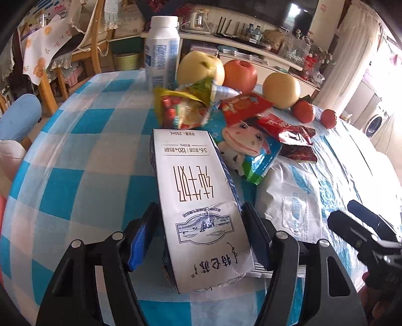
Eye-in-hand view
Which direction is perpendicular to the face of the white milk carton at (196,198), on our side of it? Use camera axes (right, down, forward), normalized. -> [0.26, -0.60, -0.76]
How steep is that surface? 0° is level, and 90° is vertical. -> 6 degrees
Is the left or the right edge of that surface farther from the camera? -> Right
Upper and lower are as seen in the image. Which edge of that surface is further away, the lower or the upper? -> Upper
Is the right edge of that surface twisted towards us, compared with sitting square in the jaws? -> No
